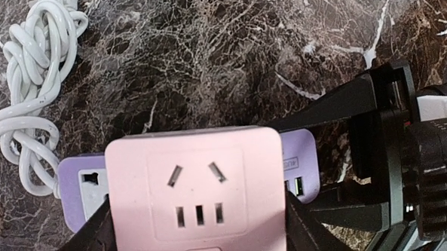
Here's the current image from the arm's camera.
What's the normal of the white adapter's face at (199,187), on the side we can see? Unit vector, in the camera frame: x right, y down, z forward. [0.15, 0.01, -0.99]
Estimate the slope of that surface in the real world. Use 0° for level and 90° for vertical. 2 deg
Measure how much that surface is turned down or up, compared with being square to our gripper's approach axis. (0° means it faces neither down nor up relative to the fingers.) up by 35 deg
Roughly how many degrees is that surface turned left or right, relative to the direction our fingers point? right by 6 deg
